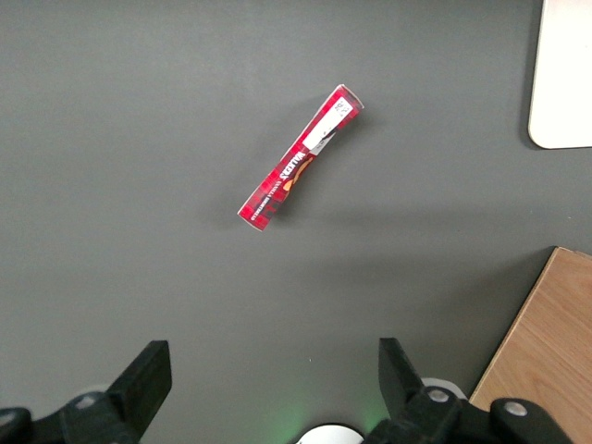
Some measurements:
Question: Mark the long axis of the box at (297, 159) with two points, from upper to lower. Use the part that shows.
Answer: (352, 92) and (247, 222)

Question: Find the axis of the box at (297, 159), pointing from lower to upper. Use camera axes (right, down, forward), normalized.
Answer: (0.63, -0.73, -0.27)

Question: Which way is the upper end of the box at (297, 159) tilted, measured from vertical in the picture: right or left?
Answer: Right.

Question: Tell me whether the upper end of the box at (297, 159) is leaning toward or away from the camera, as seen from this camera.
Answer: Toward.

